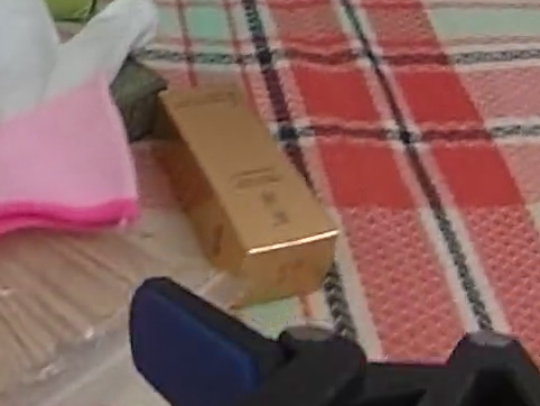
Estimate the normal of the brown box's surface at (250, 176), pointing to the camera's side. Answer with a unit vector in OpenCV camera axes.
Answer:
[0.16, -0.74, -0.66]
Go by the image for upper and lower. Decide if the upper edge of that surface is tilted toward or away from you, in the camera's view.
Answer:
Away
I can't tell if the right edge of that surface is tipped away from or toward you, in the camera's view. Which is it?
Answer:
Away
